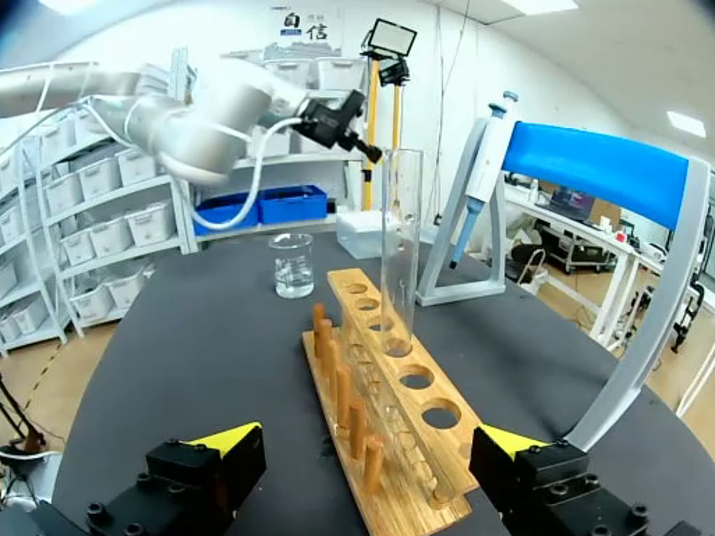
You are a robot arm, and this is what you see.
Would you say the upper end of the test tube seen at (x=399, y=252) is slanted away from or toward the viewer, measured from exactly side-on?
toward
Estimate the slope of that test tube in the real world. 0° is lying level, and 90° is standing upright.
88 deg
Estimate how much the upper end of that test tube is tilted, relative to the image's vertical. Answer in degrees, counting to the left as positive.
-2
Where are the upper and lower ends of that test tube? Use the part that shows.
(x=401, y=149) and (x=395, y=357)
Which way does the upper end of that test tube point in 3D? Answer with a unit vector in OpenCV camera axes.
x=-0.03, y=-0.92, z=-0.38
